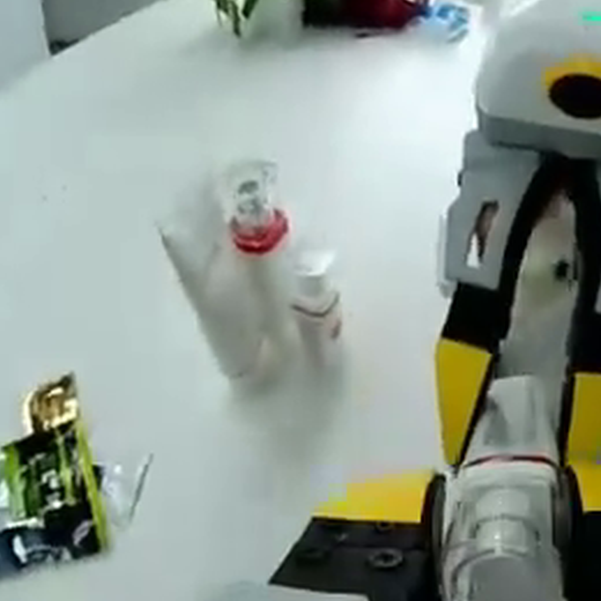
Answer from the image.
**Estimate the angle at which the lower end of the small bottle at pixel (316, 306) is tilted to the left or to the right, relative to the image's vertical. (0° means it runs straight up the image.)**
To the right by 8 deg

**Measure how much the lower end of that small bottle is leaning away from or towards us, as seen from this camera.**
Away from us by 43 deg

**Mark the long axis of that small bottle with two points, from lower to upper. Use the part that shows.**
(325, 359) and (309, 253)

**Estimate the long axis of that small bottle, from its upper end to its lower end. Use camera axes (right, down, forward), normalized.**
[0.12, 0.74, 0.66]

